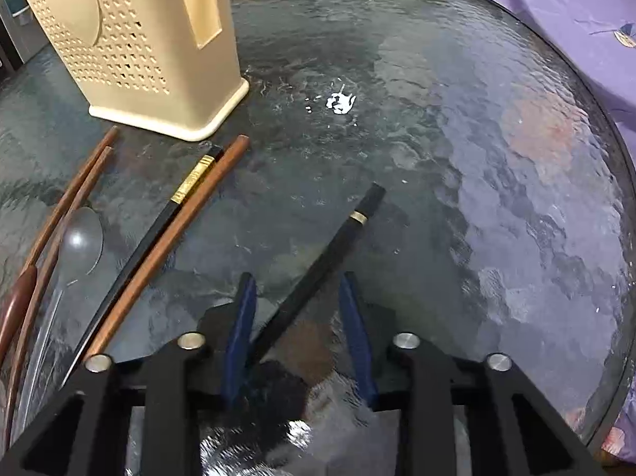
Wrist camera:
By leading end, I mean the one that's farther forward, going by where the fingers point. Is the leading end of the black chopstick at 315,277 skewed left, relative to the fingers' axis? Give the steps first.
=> Ends: upper 381,186; lower 245,364
Axis, lower to upper (right, down, forward): x=0.57, y=-0.74, z=0.36
Fingers: x=-0.07, y=-0.37, z=0.93
Result: No.
